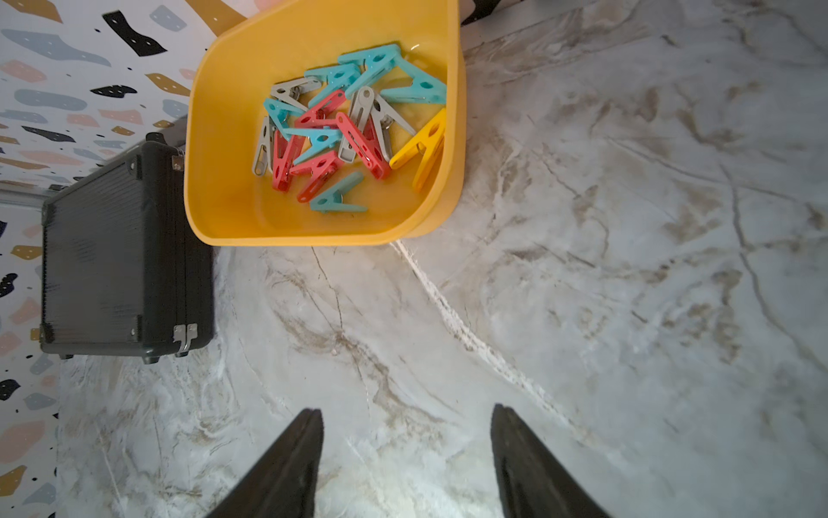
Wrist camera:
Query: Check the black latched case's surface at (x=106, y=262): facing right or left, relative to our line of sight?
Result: left
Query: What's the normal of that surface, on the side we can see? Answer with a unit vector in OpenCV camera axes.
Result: (-0.42, -0.04, -0.91)
